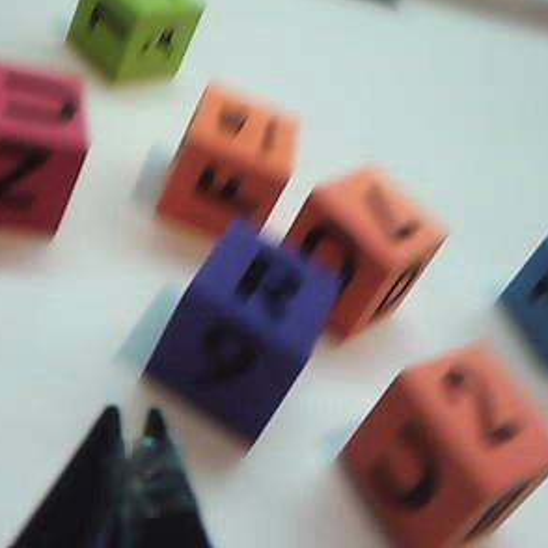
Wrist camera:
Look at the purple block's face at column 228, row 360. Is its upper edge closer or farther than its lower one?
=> closer
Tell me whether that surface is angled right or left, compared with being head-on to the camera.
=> left
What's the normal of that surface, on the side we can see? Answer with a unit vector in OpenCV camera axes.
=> [-0.26, 0.55, -0.79]
